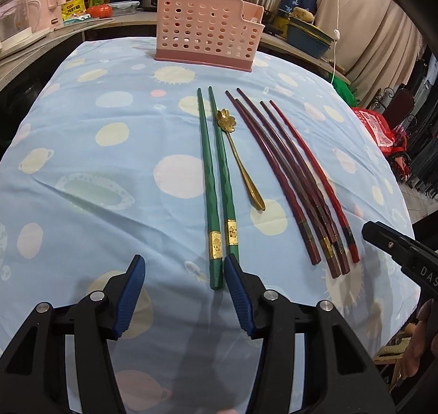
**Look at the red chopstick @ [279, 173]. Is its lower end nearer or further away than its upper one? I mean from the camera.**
nearer

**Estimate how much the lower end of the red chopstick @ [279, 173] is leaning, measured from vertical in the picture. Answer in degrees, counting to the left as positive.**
-28

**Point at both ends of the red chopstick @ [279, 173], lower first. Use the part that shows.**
[316, 264] and [226, 91]

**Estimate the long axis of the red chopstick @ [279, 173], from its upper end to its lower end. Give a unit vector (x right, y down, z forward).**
[0.29, 0.87, -0.39]

